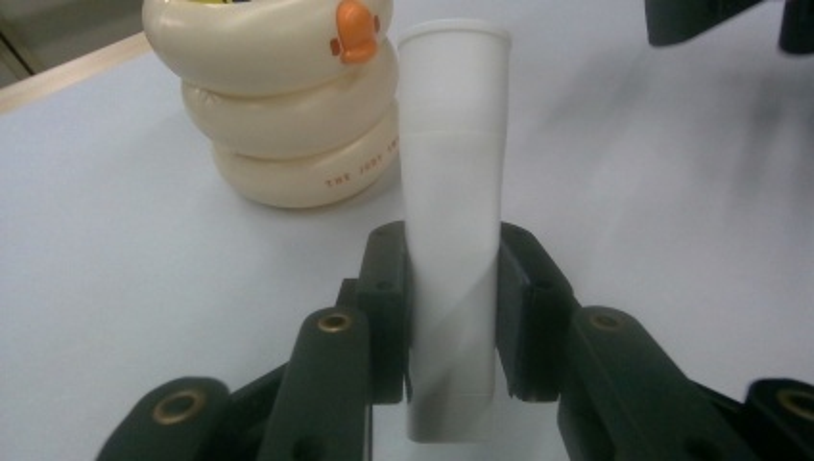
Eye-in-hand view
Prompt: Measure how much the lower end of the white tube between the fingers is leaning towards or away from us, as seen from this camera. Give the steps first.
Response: Ends: lower (451, 442); upper (451, 19)
Axis, upper to lower (right, down, forward): [0.02, 0.98, 0.19]
Result: 14 degrees away

